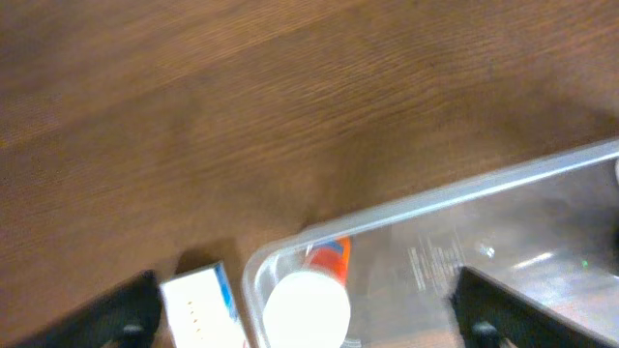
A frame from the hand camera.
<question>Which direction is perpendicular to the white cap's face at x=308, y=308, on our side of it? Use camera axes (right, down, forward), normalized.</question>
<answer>[-0.15, 0.00, -0.99]</answer>
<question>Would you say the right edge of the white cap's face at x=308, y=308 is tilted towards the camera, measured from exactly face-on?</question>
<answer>Yes.</answer>
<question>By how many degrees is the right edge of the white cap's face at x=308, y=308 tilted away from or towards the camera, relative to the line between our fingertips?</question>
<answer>Towards by 8°.</answer>
